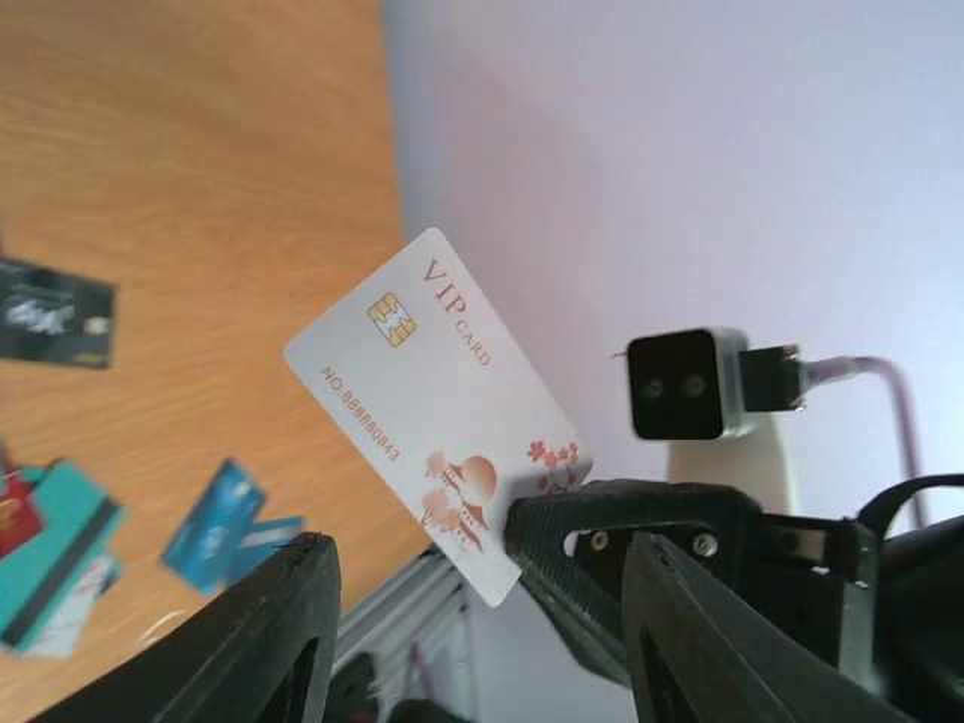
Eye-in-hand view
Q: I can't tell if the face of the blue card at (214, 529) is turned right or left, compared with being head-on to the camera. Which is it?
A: Right.
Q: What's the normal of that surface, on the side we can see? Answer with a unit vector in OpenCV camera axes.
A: [0.91, -0.07, -0.40]
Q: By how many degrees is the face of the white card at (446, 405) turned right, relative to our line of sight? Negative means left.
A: 33
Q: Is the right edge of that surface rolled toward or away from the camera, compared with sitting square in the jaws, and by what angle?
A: 37 degrees away.
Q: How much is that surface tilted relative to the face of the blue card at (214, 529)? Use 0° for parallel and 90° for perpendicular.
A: 30 degrees.
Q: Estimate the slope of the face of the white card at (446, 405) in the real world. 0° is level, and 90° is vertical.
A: 30 degrees.
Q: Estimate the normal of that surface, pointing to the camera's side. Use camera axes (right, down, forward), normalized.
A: [0.60, -0.09, -0.80]
